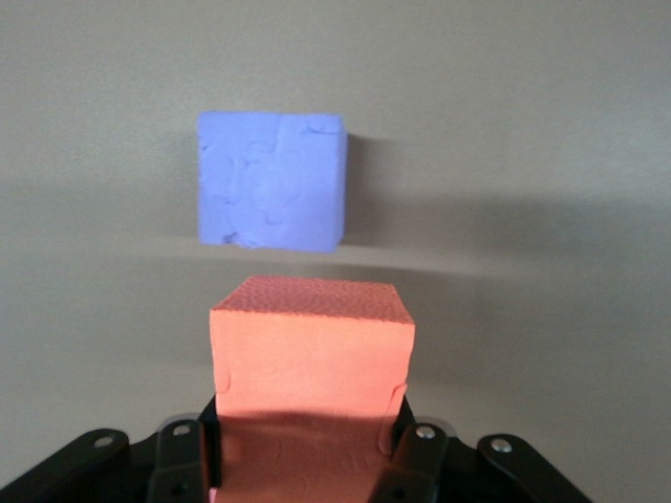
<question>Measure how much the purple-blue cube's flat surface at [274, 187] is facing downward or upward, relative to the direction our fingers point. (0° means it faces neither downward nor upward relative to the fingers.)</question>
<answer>5 deg down.</answer>
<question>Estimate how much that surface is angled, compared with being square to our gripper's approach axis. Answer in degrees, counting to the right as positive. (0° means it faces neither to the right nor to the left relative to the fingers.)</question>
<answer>-3</answer>
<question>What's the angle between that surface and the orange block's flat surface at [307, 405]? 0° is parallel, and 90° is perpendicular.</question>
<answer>3 deg.</answer>
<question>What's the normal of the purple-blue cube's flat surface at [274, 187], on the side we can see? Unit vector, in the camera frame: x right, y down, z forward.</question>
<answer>[-0.05, 0.17, -0.98]</answer>
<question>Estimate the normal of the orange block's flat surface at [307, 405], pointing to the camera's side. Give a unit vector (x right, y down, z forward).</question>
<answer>[-0.01, 0.20, -0.98]</answer>
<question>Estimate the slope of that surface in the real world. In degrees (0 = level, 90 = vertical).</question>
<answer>5 deg.</answer>
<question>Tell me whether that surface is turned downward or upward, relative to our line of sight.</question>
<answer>Down.</answer>
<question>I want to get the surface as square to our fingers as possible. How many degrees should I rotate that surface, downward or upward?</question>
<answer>Turn it 7 deg up.</answer>
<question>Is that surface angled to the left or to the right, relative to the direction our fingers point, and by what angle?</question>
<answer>0 deg.</answer>
